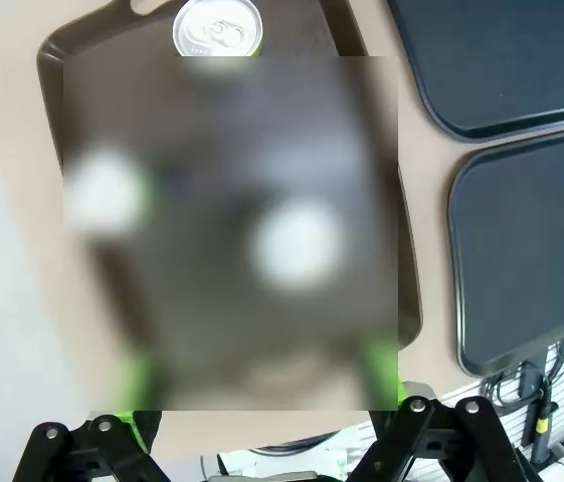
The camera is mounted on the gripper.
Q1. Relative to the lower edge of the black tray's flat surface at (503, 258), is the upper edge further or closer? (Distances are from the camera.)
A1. closer

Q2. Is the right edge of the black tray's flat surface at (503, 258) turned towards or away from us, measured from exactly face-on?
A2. away from us

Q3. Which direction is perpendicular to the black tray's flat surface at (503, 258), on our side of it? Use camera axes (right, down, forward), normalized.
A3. x=0.08, y=0.22, z=-0.97

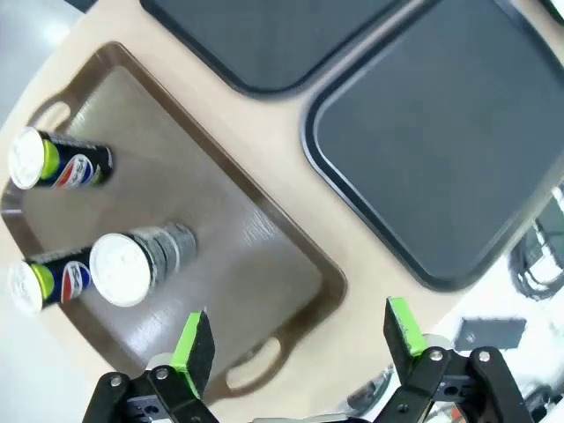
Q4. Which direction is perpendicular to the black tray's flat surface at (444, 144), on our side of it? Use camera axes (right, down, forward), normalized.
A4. x=-0.07, y=0.09, z=-0.99

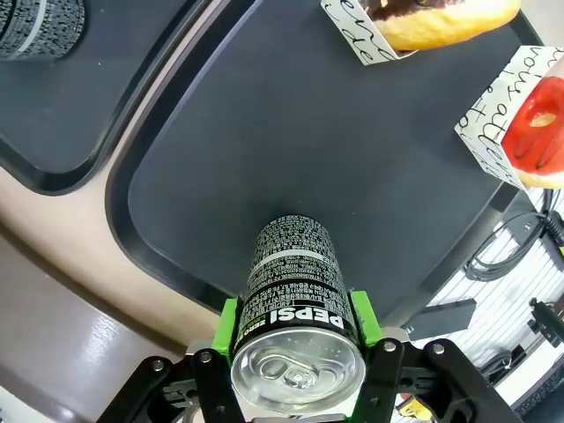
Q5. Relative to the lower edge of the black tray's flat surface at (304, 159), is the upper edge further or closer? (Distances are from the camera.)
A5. closer

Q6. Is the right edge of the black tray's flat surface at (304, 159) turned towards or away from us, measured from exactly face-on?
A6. away from us

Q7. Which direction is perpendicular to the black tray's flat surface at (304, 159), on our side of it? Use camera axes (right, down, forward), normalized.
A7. x=0.08, y=0.37, z=-0.92

